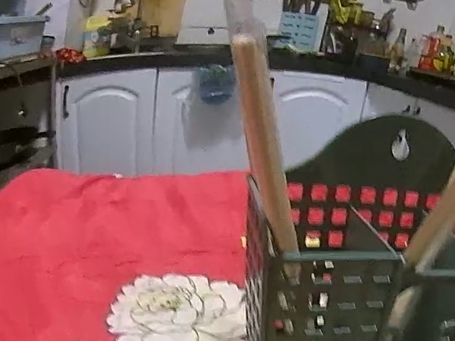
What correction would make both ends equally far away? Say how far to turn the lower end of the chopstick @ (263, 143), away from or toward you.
Turn it 23 degrees toward me.

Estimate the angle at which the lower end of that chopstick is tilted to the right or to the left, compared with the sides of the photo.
11 degrees to the right.

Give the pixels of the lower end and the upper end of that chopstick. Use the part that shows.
(287, 255) and (244, 32)

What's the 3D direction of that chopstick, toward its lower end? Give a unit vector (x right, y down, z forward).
x=0.26, y=0.88, z=0.40

